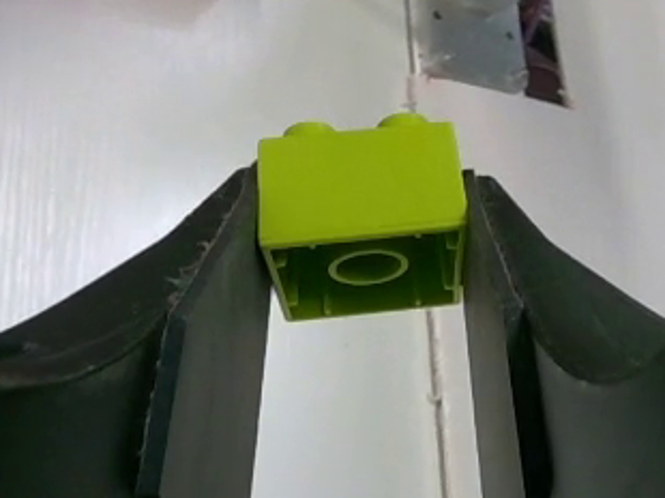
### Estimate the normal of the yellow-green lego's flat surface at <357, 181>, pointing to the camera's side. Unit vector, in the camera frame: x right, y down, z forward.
(-0.09, -0.42, -0.91)

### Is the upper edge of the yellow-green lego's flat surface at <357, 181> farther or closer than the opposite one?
farther

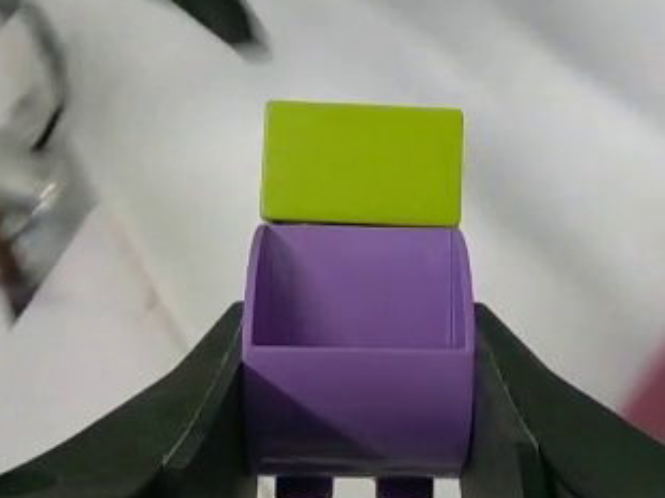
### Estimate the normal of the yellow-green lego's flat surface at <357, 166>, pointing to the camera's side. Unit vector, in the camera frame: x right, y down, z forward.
(0.00, -0.14, -0.99)

